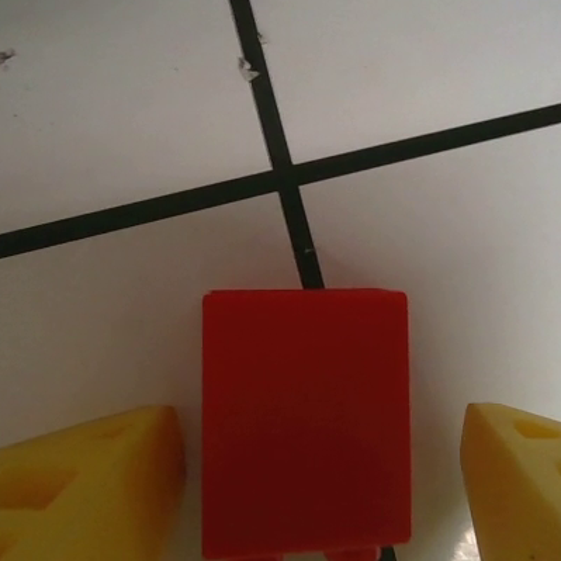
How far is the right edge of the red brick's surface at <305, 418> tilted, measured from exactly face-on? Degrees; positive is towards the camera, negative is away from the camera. -5
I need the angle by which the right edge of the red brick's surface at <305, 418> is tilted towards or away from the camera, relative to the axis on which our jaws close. Away by 6°.
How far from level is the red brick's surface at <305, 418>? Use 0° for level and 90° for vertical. 4°.
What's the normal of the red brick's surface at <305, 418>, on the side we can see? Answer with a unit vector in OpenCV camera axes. [0.04, 0.04, -1.00]
